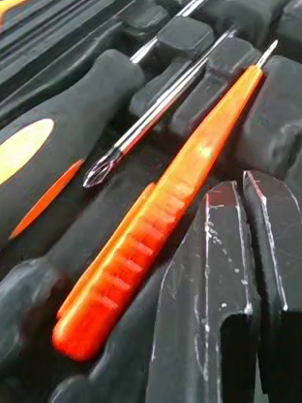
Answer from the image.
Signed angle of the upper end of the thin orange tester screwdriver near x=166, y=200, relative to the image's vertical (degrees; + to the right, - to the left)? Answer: 34
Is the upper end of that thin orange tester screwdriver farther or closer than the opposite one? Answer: Farther.
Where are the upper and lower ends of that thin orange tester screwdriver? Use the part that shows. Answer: x=261, y=60 and x=62, y=353
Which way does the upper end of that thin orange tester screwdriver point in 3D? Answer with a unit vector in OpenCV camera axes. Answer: [0.53, -0.76, 0.37]
